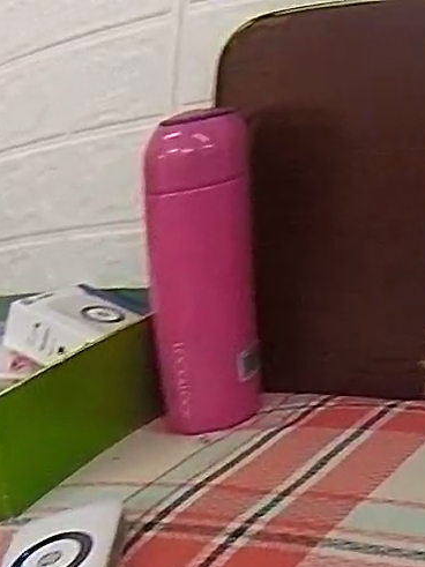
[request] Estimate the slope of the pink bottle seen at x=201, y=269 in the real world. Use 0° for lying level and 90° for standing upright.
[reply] 88°
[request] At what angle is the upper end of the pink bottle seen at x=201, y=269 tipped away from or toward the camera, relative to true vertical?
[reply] 0°
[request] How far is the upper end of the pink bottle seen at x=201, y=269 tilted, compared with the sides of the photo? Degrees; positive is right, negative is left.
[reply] -5
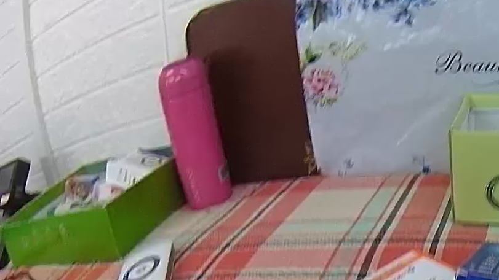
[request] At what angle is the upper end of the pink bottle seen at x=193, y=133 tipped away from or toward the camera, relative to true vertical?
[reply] 0°
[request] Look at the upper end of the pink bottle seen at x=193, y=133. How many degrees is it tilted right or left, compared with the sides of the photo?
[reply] 13° left
